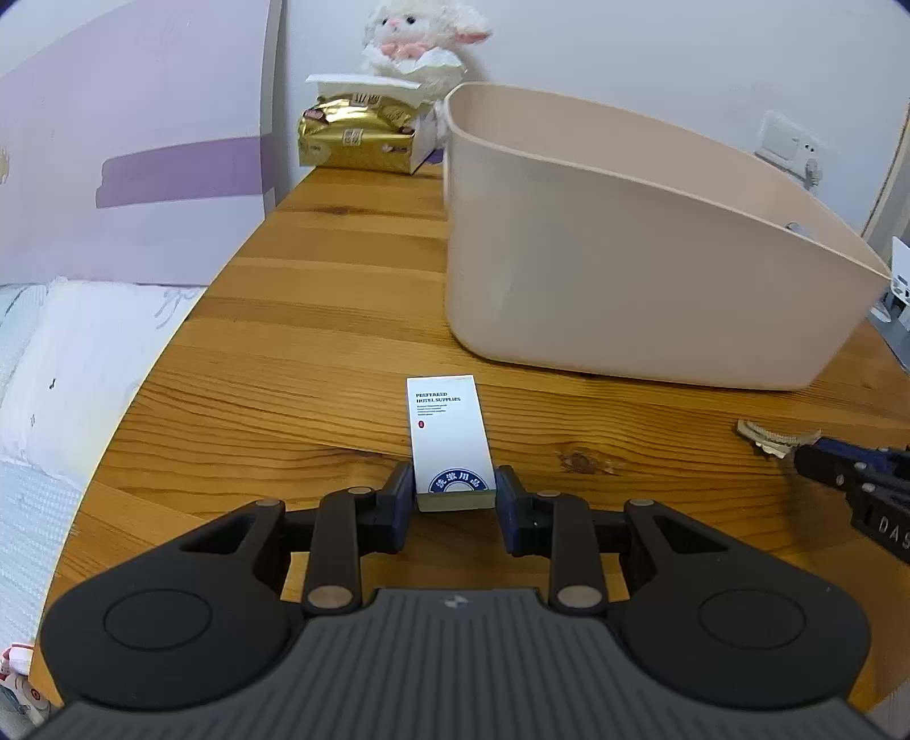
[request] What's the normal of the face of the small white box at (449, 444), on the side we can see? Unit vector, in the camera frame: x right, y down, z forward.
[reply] (0.05, -0.71, -0.70)
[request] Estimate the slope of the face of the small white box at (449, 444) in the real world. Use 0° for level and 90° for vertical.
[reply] 3 deg.
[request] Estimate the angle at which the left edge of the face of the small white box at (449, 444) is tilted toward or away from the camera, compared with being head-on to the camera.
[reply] Toward the camera by 3 deg.
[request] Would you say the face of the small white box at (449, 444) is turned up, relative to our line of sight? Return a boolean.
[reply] True
